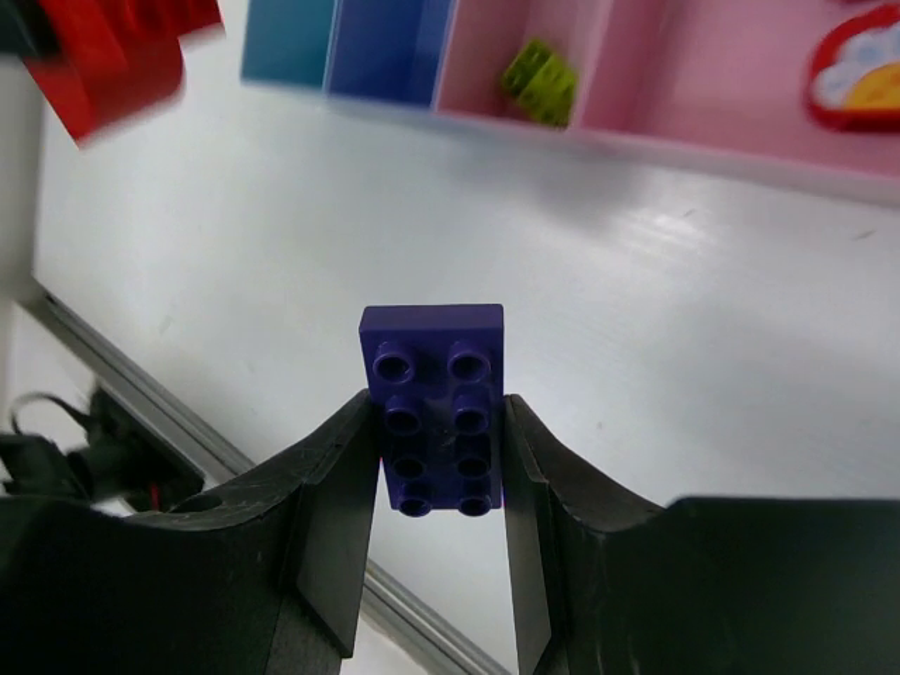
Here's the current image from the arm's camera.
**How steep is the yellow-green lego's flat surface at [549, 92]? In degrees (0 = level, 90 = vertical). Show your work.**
Normal (right, down, forward): (-0.52, 0.11, -0.85)
Up: (-0.53, 0.14, -0.84)
Result: 2°.

